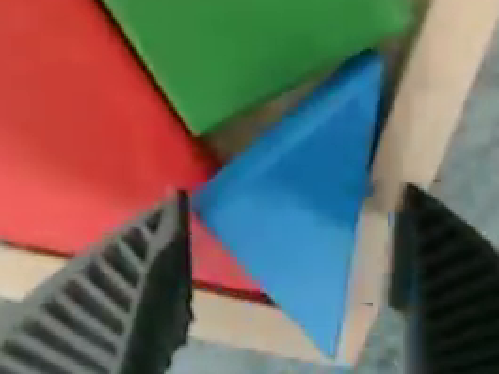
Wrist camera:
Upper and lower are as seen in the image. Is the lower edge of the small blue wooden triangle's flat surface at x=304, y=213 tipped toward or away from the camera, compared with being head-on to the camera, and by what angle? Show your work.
Normal (right, down, forward): (0.20, 0.51, -0.84)
Result: 34 deg away.
